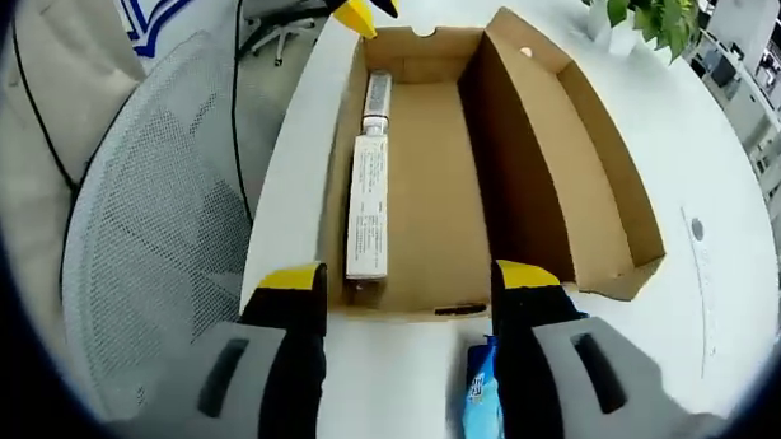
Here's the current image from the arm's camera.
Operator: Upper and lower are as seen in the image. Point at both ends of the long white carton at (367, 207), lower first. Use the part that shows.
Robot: (365, 280) and (371, 134)
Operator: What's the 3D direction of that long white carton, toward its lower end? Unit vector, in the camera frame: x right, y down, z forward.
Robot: x=0.00, y=0.93, z=-0.37
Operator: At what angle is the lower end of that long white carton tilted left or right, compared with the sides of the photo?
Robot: left by 2 degrees
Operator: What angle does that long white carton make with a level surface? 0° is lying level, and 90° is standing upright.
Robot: 0 degrees
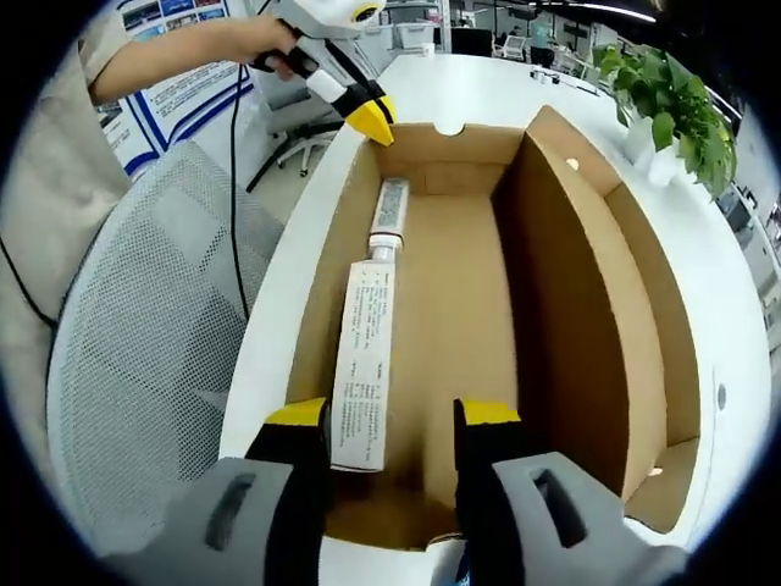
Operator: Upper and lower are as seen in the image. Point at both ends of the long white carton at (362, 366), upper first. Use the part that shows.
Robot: (372, 260) and (355, 471)
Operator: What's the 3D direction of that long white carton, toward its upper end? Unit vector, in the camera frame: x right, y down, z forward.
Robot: x=0.04, y=-0.87, z=0.49
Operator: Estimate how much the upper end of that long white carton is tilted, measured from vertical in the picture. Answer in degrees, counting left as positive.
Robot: -4
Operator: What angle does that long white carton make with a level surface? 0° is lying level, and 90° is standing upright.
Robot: 0 degrees
